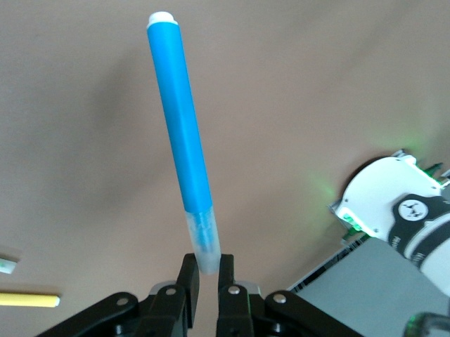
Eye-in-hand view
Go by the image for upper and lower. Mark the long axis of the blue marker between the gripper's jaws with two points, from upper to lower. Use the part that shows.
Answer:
<161, 11> and <211, 274>
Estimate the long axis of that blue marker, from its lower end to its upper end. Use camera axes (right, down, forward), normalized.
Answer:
[-0.14, -0.94, -0.31]
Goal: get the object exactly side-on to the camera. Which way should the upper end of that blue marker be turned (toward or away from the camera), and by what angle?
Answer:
turn it away from the camera by 16°
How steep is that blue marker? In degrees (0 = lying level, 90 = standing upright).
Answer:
20°
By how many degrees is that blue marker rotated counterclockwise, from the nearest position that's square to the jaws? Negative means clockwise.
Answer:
7
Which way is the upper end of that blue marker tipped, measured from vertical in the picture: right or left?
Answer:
left
